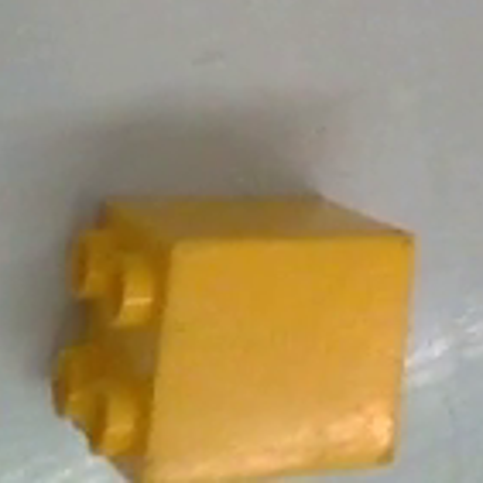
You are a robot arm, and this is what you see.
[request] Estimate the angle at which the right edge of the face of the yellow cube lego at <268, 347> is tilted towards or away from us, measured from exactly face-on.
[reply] Away by 24°
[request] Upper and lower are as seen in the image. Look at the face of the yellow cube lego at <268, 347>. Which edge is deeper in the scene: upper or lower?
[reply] Lower
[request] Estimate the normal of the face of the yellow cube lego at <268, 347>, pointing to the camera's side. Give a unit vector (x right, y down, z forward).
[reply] x=0.37, y=0.22, z=-0.90
